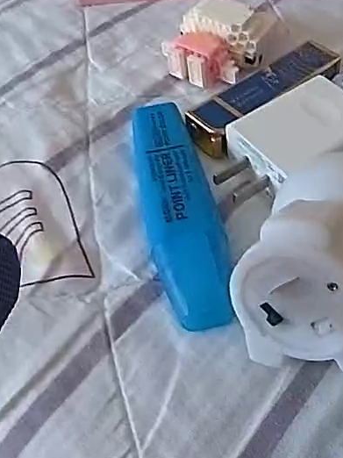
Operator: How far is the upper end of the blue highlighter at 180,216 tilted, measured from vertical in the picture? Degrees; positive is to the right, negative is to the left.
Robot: -12
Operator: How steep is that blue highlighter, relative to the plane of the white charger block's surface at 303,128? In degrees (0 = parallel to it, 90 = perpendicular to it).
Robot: 1 degree
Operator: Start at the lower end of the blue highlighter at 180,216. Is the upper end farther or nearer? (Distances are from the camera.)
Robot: Farther
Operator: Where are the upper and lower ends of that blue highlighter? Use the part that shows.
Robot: 156,100 and 206,331
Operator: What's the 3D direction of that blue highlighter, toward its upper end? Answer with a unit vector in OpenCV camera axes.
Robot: [-0.15, -0.79, 0.60]
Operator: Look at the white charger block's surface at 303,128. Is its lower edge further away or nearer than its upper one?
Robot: Nearer
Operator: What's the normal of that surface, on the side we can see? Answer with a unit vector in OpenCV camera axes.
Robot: [-0.14, -0.57, -0.81]
